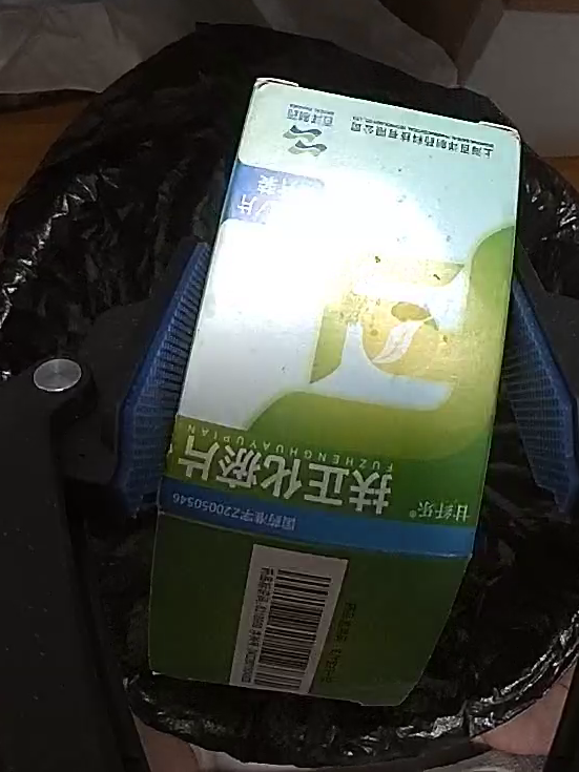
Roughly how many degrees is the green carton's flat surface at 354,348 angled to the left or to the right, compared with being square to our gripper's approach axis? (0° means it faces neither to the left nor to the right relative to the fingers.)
right by 5 degrees

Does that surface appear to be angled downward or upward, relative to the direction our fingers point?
up

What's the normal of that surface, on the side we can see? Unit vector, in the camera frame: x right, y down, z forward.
(0.00, 0.00, -1.00)

